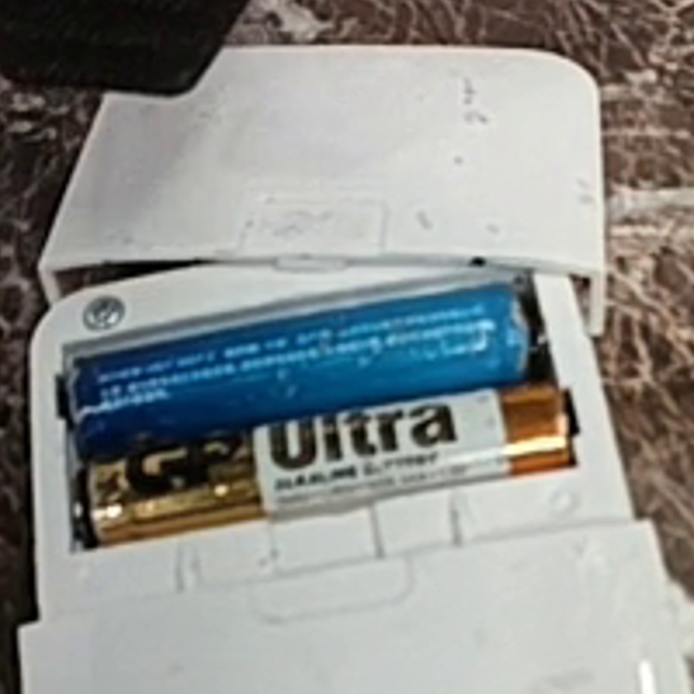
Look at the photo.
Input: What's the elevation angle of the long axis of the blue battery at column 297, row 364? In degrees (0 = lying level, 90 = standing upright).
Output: 0°
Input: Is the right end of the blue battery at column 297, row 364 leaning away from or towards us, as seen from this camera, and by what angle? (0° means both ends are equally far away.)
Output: Towards by 4°
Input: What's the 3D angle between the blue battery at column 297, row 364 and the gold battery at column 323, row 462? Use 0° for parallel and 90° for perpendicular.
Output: 1°
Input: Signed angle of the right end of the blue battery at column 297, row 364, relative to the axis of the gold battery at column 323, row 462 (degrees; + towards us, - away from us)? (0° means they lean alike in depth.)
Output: 1
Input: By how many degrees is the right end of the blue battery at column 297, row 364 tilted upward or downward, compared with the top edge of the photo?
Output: Up by 10°
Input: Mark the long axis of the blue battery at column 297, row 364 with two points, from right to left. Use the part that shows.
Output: column 529, row 328 and column 68, row 409
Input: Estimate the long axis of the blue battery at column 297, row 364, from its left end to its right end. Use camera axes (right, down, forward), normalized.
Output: x=0.99, y=-0.16, z=-0.03
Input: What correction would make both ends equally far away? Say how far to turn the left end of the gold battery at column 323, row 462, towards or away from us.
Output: Turn it towards us by 3°
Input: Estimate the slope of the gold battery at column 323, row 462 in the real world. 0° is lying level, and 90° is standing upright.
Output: 0°
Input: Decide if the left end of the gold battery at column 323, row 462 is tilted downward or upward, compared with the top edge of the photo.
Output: Down
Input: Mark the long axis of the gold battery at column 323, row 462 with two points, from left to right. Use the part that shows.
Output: column 78, row 511 and column 569, row 420
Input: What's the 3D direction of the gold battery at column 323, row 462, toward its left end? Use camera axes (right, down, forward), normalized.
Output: x=-0.98, y=0.17, z=0.01
